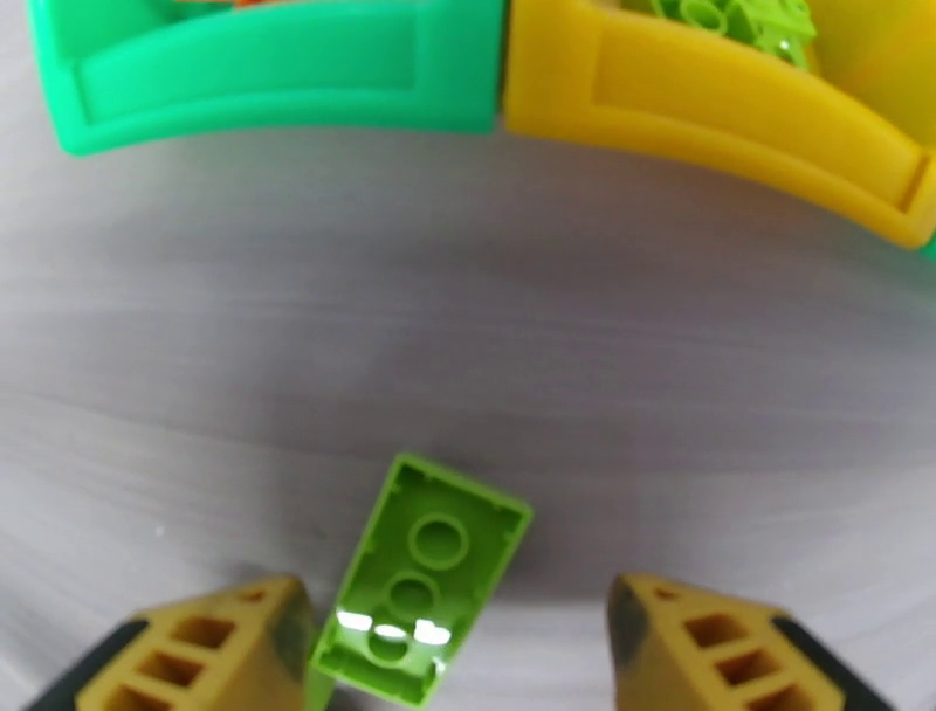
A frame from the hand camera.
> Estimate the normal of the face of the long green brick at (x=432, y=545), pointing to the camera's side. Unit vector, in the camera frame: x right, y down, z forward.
x=-0.03, y=-0.05, z=-1.00
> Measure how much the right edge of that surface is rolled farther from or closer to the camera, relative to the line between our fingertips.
2° closer to the camera
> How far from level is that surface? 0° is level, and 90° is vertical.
2°
